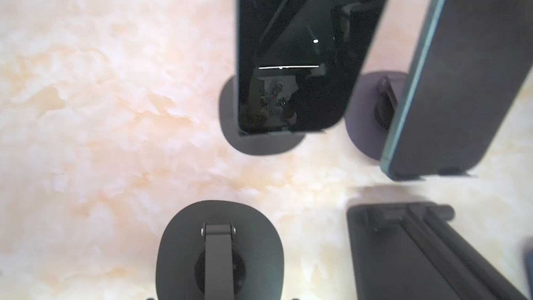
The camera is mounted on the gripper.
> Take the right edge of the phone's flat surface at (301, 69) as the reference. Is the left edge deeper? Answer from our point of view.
No.
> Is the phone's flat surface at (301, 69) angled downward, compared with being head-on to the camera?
Yes.
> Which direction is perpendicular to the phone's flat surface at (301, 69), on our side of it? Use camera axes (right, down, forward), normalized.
(0.17, 0.60, -0.78)
